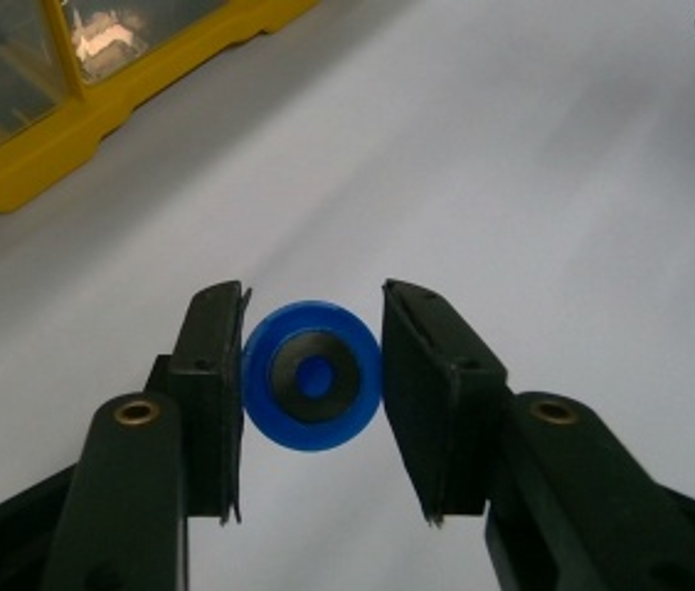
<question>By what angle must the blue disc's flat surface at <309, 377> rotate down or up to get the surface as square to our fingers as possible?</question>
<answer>Turn it 16 deg down</answer>
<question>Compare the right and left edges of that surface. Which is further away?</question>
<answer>The right edge</answer>
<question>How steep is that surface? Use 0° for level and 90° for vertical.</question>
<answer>31 deg</answer>
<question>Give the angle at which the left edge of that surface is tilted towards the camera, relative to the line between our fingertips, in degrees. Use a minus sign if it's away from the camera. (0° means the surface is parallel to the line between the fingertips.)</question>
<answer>5</answer>
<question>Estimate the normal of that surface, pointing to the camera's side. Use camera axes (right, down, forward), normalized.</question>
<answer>(0.24, 0.04, -0.97)</answer>
